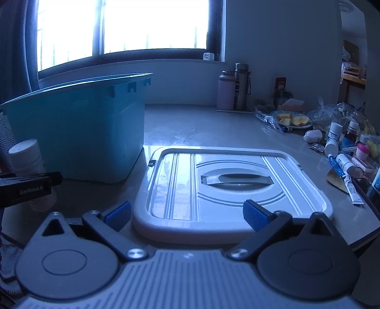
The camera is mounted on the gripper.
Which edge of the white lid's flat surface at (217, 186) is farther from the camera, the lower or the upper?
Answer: Upper
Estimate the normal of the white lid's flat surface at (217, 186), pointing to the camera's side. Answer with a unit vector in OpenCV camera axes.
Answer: (0.04, -0.89, -0.46)
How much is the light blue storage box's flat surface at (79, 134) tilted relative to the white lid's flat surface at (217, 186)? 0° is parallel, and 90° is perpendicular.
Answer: 83 degrees
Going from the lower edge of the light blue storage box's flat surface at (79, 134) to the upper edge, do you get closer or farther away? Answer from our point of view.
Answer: Closer
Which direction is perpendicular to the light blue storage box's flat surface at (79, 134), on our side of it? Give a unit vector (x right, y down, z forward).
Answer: (0.03, 0.56, -0.83)
